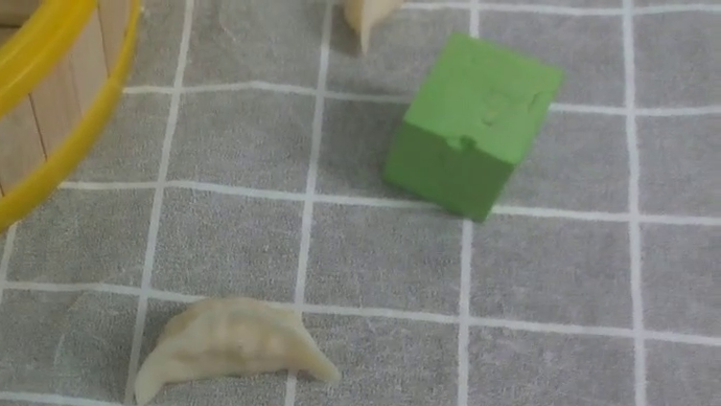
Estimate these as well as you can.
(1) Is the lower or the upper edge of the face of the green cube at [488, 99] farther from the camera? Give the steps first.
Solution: Normal (right, down, forward): (0.13, -0.51, -0.85)
Result: the upper edge
